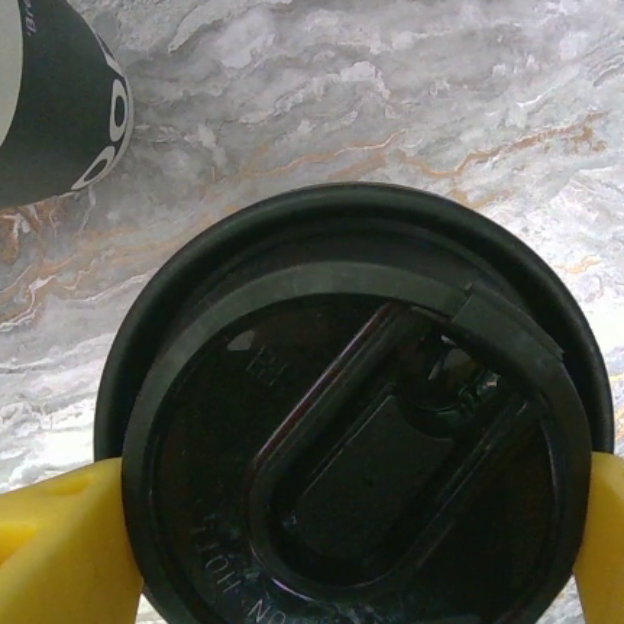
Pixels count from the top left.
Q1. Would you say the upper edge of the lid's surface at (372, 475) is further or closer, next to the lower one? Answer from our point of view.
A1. Closer

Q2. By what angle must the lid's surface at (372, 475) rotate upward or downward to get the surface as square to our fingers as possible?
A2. Turn it down by 12°

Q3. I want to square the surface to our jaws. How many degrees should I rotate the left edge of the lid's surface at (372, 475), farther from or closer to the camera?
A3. Turn it closer to the camera by 1°

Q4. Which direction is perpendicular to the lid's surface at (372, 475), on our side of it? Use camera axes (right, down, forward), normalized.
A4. x=-0.08, y=0.29, z=-0.95

